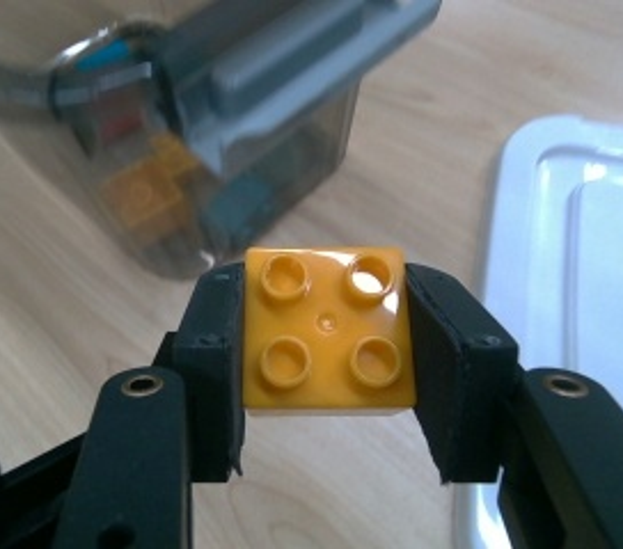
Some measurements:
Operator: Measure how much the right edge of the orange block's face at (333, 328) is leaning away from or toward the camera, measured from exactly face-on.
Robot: 5° away
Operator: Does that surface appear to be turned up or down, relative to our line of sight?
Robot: up
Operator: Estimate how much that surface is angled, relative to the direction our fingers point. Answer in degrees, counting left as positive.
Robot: 1
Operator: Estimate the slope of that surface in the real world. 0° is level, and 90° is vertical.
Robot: 15°
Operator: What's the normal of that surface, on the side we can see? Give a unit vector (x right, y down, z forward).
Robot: x=0.04, y=-0.31, z=-0.95
